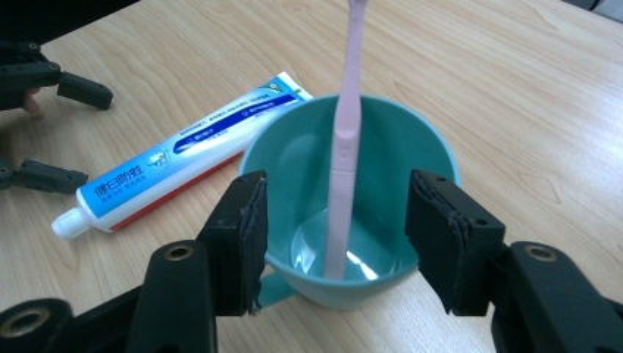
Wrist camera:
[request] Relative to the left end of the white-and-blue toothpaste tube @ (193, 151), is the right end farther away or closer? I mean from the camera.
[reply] farther away
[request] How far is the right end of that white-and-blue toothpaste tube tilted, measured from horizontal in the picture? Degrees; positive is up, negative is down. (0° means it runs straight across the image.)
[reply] 33
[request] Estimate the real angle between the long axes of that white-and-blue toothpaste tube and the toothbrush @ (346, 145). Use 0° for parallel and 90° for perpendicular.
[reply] 60°
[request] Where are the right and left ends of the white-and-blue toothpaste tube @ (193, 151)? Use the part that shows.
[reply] (301, 80) and (61, 238)
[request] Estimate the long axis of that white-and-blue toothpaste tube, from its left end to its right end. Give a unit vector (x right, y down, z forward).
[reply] x=0.72, y=-0.59, z=0.37
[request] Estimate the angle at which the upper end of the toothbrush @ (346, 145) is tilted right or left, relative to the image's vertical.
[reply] 5° right
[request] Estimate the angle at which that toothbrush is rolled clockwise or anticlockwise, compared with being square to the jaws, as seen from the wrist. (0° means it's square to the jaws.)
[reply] 3° clockwise
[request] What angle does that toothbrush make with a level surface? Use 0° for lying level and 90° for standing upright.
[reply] 46°
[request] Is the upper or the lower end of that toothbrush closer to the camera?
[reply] upper
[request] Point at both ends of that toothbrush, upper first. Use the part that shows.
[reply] (357, 0) and (334, 279)
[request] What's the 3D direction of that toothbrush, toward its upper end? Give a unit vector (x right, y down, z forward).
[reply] x=0.05, y=-0.96, z=-0.27
